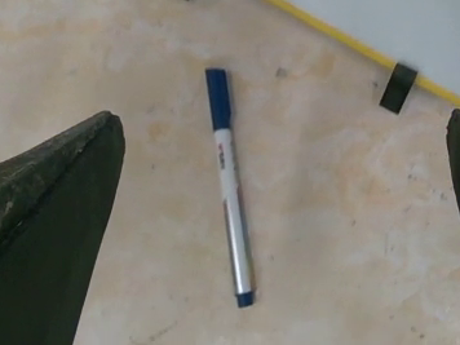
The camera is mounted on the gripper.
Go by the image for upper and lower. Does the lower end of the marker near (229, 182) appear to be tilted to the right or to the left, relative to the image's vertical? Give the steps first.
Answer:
Ends: lower (247, 306); upper (213, 68)
Result: Right.
